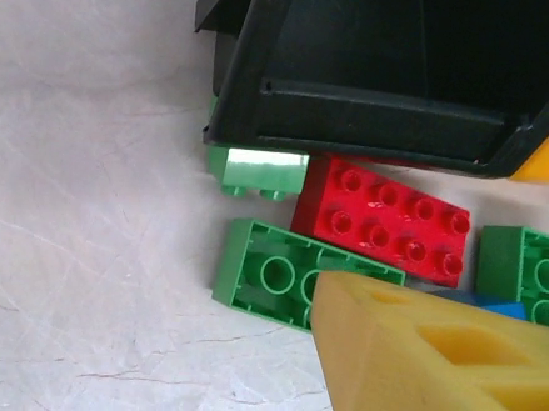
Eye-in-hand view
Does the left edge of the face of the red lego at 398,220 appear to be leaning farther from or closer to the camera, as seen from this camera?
Closer to the camera

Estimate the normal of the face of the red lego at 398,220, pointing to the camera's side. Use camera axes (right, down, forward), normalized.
[0.43, -0.03, -0.90]

